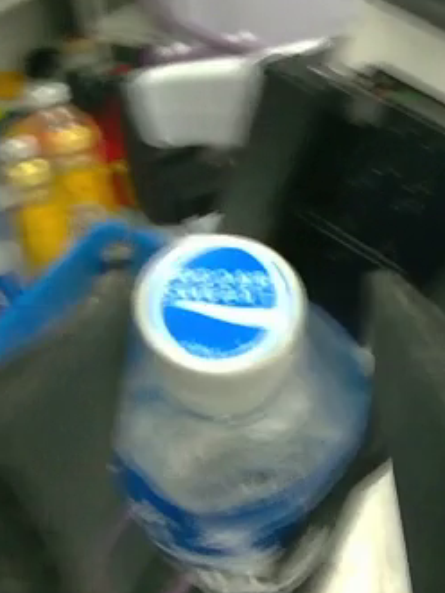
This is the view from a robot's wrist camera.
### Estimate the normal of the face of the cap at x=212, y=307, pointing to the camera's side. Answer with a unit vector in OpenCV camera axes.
[-0.05, -0.43, -0.90]

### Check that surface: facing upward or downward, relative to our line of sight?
up

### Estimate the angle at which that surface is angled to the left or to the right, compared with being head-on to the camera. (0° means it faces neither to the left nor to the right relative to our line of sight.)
left by 4°

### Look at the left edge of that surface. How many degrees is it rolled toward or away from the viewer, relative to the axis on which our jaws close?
toward by 2°

